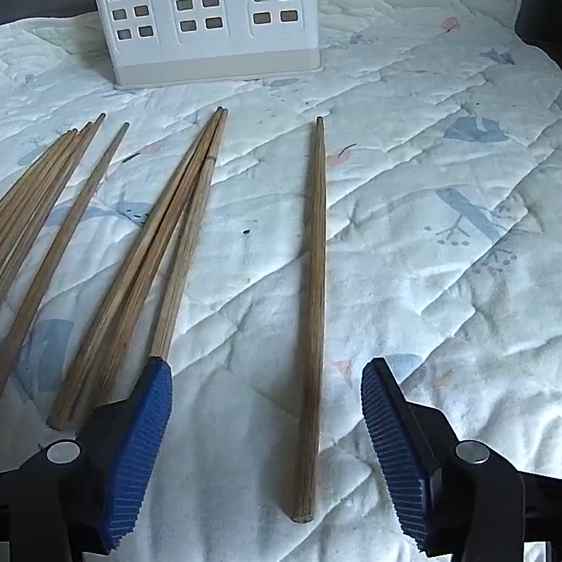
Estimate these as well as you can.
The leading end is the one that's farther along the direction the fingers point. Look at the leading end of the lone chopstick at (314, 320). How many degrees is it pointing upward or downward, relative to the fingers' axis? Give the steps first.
Ends: upper (317, 117); lower (302, 522)
Axis, lower to upper (right, down, forward): x=0.07, y=-0.74, z=0.67
Fingers: x=-0.04, y=-0.31, z=0.95
Result: 30° upward
